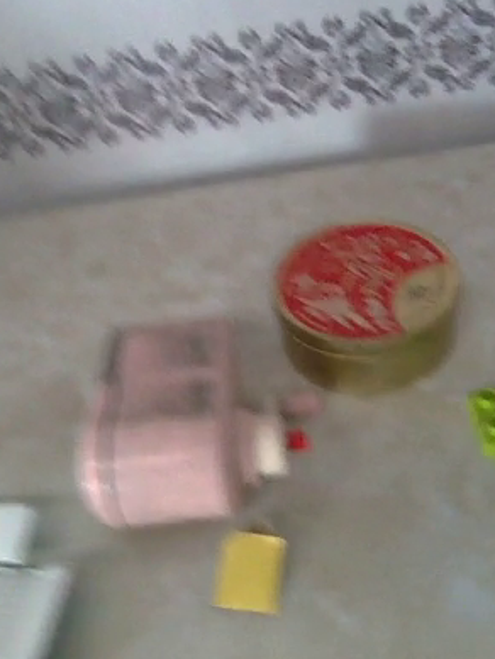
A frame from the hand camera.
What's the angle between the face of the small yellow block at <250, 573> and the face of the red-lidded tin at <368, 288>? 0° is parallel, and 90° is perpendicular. 18°
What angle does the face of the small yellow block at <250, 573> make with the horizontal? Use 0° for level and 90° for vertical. 20°
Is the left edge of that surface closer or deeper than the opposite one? deeper
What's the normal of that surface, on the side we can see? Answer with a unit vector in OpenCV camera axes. [-0.23, -0.41, -0.88]
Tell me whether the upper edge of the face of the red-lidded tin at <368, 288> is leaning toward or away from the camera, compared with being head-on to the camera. away
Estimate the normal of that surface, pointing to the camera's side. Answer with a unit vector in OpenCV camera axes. [-0.17, -0.67, -0.72]
